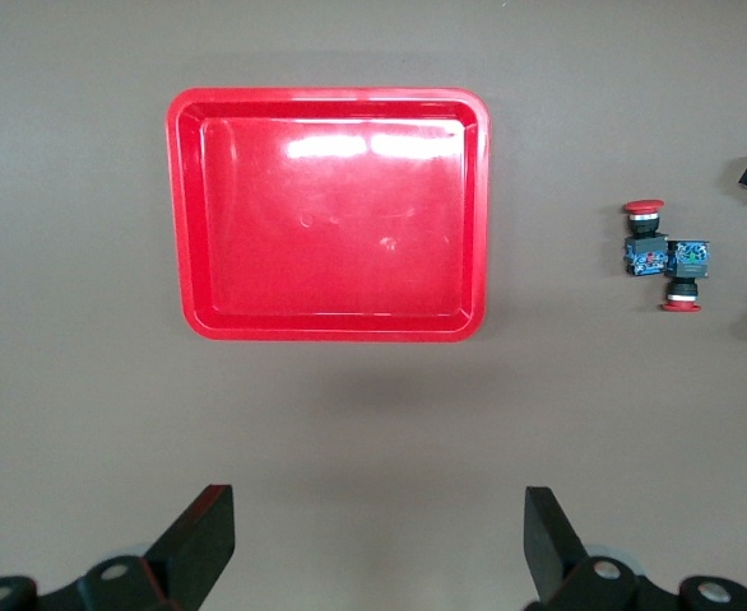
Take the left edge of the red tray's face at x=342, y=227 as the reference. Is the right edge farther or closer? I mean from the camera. Closer.
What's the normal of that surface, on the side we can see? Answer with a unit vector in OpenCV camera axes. [-0.09, 0.19, -0.98]
